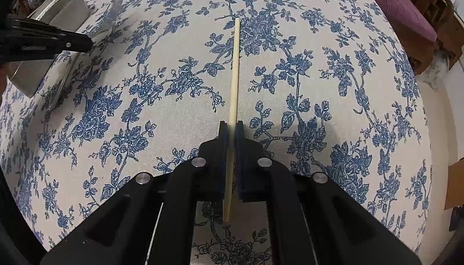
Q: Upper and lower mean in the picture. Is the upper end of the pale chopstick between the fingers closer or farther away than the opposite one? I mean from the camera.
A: farther away
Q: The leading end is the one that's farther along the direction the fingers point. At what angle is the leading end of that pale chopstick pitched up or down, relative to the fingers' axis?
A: 46° up
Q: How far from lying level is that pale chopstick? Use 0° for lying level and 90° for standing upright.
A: 3°
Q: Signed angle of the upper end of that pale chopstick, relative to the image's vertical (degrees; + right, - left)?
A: 3
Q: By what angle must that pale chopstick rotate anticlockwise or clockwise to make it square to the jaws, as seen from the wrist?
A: turn it 4° anticlockwise
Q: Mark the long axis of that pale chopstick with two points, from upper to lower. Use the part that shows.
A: (237, 18) and (227, 222)
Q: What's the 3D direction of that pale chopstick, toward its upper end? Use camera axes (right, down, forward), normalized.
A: x=0.05, y=-0.97, z=0.24
